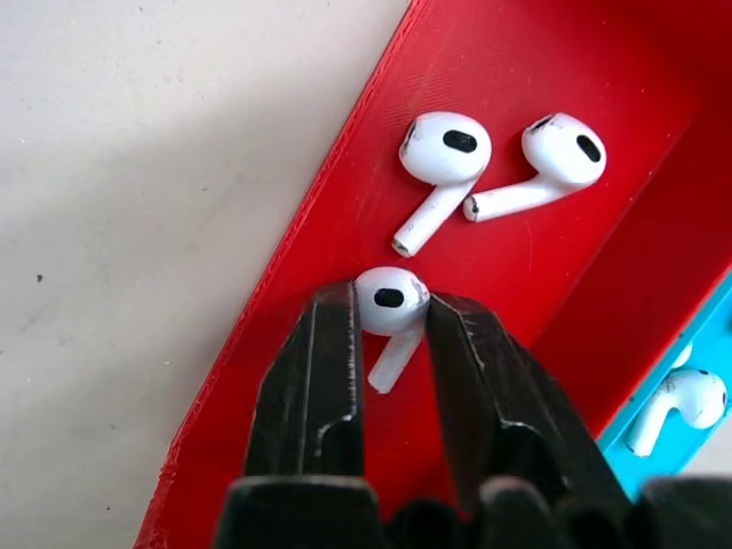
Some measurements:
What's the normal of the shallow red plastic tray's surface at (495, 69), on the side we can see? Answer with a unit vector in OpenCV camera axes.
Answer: (0.17, 0.30, -0.94)
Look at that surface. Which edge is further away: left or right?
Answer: the right edge
